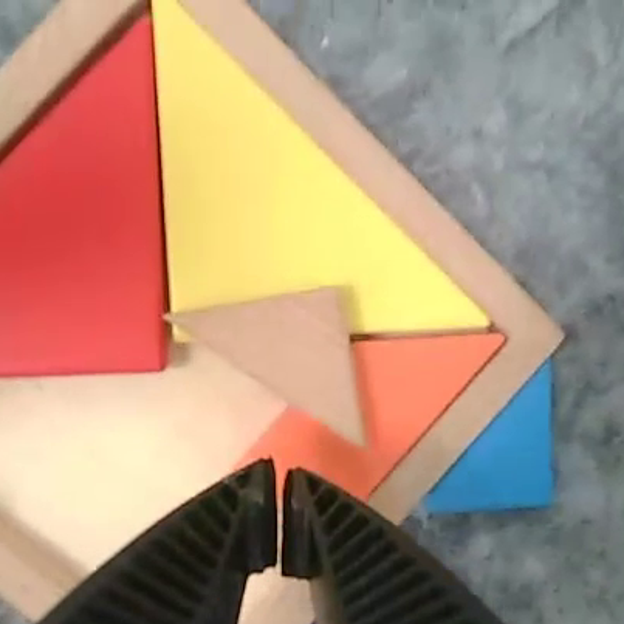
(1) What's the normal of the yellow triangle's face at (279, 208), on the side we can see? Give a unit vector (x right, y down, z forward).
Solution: x=0.14, y=0.03, z=-0.99
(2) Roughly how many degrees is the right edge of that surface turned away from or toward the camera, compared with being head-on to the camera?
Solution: away by 6 degrees
